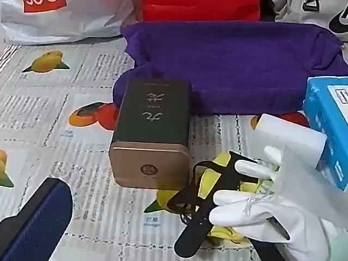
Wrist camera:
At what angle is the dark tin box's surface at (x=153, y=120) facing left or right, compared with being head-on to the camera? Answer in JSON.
{"direction": "left", "degrees": 4}
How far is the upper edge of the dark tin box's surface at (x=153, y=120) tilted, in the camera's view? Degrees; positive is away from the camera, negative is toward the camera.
47
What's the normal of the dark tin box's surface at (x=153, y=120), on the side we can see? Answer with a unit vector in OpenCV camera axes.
(-0.01, -0.71, -0.70)
